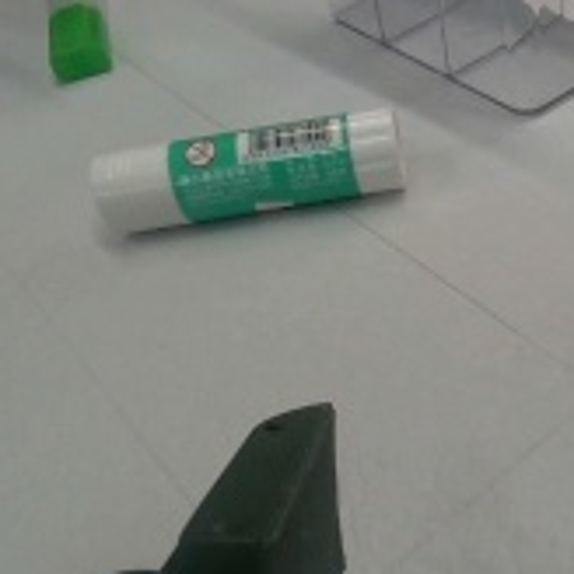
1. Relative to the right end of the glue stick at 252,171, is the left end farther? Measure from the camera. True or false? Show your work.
Ends: left 93,195; right 401,149
Axis, right to left (right, down, forward): (-0.96, 0.15, 0.22)
Result: True.
